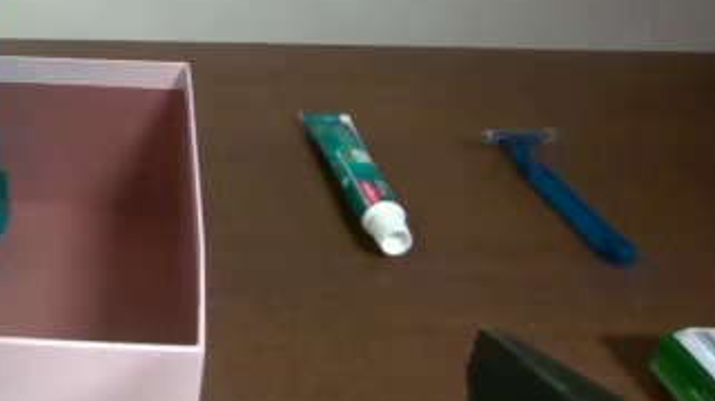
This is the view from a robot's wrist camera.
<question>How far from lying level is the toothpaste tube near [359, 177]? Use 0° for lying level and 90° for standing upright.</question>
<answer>2°</answer>
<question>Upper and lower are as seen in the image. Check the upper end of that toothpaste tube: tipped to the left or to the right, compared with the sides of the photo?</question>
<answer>left</answer>
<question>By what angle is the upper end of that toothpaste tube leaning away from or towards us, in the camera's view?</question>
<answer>away by 54°</answer>
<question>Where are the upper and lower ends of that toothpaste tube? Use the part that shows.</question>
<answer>[318, 104] and [401, 253]</answer>
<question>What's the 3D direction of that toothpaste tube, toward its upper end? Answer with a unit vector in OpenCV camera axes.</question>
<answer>x=-0.27, y=-0.56, z=0.79</answer>
